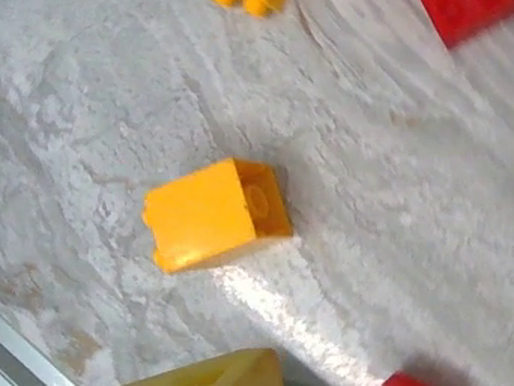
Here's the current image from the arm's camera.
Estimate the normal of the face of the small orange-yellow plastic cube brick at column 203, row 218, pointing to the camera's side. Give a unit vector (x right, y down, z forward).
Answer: x=-0.46, y=-0.04, z=-0.89
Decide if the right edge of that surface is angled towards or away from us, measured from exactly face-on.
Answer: towards
